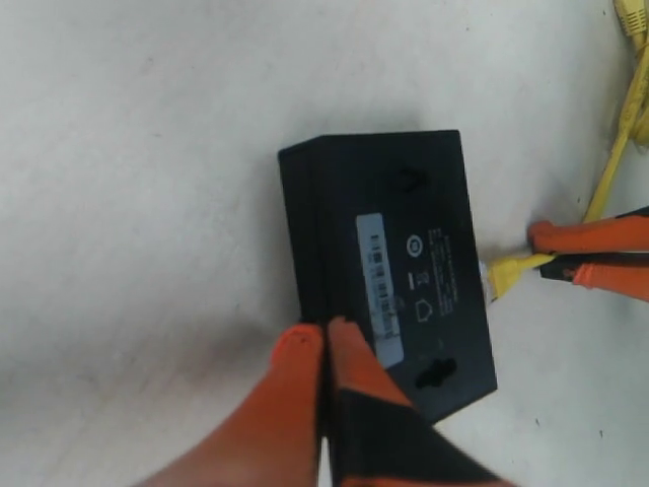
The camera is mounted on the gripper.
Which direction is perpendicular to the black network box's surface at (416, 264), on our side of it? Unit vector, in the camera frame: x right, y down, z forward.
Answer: [0.59, -0.06, -0.81]
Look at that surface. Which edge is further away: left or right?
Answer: right
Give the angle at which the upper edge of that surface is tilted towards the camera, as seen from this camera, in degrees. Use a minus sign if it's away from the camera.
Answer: -3
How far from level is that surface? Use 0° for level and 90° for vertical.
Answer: 2°
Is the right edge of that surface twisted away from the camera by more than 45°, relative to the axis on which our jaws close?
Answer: no
